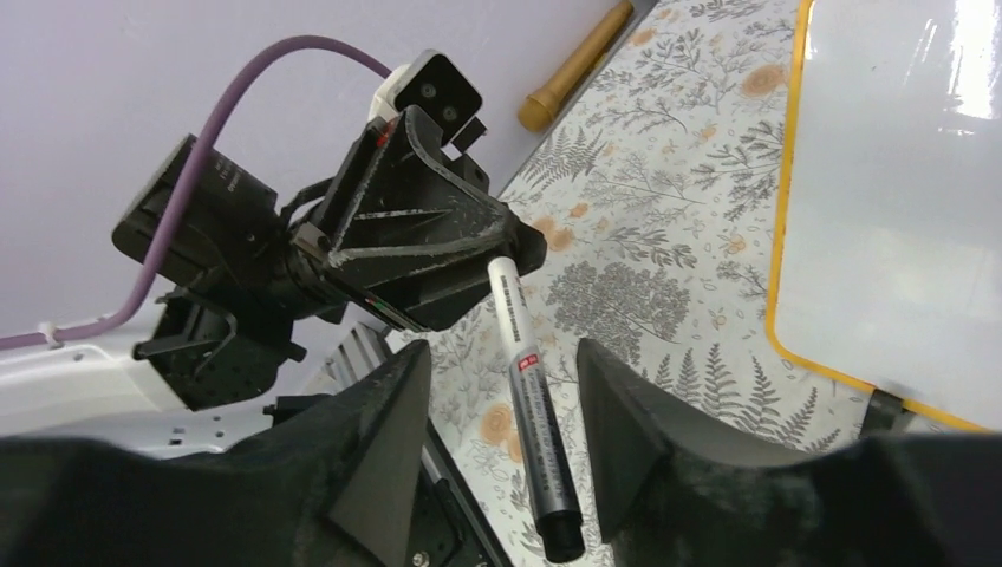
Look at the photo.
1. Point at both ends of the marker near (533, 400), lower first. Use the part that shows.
(569, 561) and (500, 257)
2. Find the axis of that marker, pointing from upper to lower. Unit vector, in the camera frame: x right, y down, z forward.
x=0.13, y=0.62, z=-0.77
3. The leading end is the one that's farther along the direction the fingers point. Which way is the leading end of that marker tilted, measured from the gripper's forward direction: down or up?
Down
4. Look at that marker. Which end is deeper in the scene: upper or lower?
Upper
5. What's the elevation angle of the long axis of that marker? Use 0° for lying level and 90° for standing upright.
3°
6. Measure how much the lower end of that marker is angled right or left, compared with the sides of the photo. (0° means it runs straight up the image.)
Right by 13°
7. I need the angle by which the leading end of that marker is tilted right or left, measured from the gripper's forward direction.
Left by 8°
